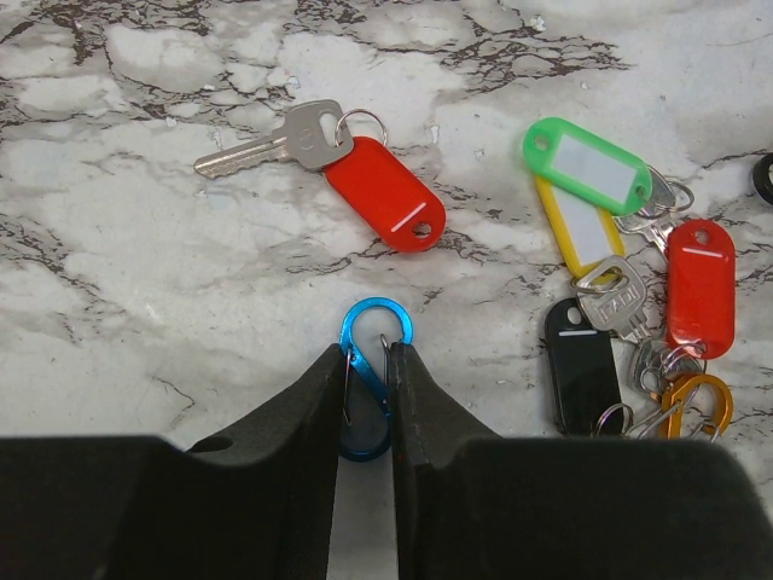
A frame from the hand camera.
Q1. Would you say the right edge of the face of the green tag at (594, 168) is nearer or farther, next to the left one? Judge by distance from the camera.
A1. farther

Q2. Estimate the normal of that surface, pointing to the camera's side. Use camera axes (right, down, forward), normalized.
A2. (0.10, -0.04, -0.99)

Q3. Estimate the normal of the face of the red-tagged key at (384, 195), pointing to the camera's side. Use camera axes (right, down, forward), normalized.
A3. (-0.10, -0.26, -0.96)

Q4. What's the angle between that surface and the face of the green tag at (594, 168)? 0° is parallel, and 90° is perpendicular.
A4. 17°

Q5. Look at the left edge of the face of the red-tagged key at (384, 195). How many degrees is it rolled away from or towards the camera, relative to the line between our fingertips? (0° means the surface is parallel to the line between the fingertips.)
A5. 6° away from the camera

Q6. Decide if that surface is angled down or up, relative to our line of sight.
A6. up

